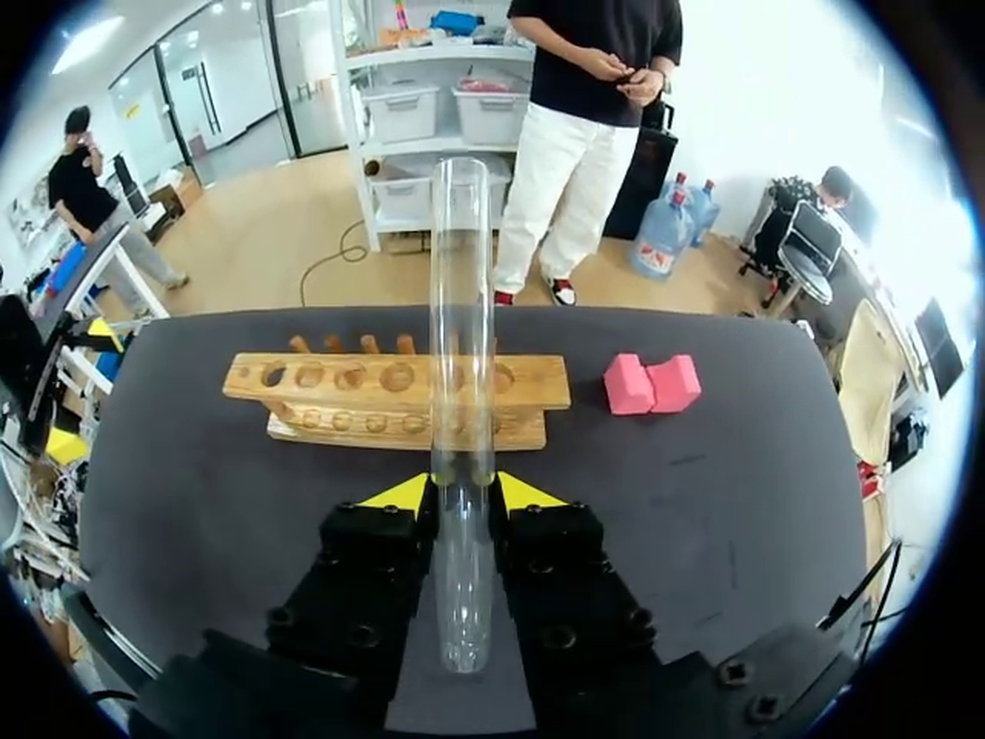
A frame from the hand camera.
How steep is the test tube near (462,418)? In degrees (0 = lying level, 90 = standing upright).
20°.
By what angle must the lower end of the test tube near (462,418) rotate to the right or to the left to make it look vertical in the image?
Turn it 1° to the left.
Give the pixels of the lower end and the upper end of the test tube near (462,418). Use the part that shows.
(470,673) and (459,157)
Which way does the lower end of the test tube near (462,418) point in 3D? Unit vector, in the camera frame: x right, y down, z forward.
x=0.04, y=0.98, z=-0.19
